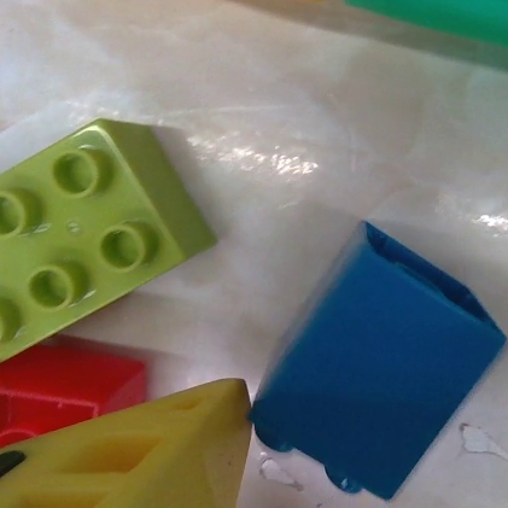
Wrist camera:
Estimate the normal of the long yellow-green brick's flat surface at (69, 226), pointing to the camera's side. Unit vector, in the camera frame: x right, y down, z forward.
(-0.25, 0.20, -0.95)
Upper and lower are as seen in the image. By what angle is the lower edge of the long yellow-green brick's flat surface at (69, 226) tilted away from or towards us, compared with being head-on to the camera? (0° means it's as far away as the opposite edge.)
10 degrees away
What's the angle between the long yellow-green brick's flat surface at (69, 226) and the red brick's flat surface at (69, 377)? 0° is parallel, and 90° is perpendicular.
85 degrees
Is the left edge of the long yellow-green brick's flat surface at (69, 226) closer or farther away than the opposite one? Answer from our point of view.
Farther away
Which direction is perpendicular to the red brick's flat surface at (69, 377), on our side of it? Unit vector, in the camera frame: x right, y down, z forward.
(0.16, -0.97, -0.15)
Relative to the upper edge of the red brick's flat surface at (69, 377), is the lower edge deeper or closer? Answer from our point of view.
Closer
